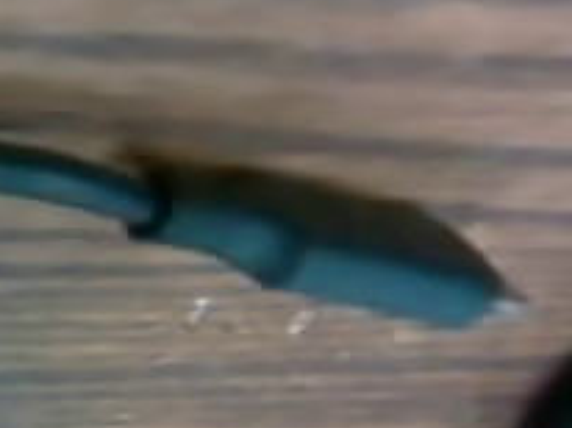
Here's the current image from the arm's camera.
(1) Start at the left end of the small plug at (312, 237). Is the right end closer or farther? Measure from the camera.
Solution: farther
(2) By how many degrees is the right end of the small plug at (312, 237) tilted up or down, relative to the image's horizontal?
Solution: 17° down
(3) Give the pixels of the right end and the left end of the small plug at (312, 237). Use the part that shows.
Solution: (521, 300) and (138, 183)
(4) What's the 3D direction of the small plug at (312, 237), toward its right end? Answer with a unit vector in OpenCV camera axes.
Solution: x=0.75, y=0.32, z=0.58
